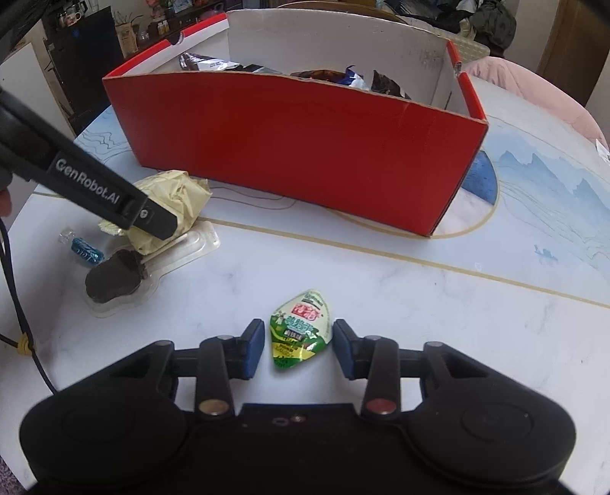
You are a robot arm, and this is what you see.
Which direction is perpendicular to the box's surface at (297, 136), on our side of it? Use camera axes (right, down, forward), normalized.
[-0.32, 0.84, -0.45]
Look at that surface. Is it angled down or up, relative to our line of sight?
Down
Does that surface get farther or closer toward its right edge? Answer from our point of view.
Closer
